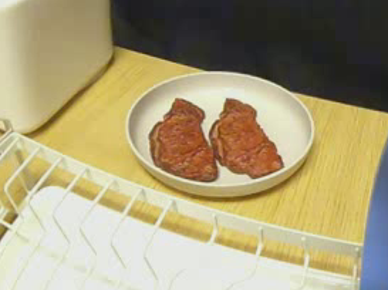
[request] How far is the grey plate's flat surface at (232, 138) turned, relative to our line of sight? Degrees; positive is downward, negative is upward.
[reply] -50
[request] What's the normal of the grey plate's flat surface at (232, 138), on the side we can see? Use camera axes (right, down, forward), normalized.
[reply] [-0.04, -0.76, -0.65]
